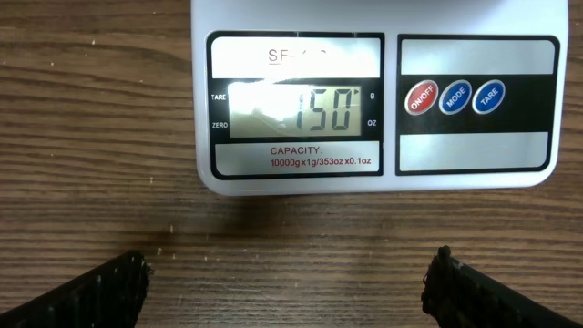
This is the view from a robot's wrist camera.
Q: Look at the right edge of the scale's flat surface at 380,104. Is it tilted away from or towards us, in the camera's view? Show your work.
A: Normal (right, down, forward): x=0.07, y=0.09, z=-0.99
Result: away
